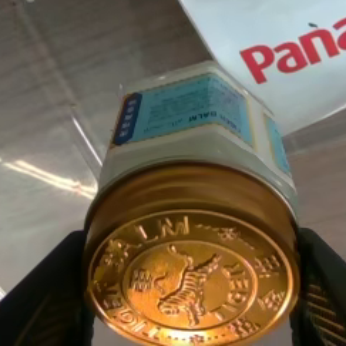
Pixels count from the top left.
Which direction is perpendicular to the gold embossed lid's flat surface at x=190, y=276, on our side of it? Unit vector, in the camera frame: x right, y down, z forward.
(-0.10, 0.50, -0.86)
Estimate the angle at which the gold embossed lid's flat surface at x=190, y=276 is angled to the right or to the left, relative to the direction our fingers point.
3° to the left
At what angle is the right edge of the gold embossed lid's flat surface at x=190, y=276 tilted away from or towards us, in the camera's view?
5° towards us
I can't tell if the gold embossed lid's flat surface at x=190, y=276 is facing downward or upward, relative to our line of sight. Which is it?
downward
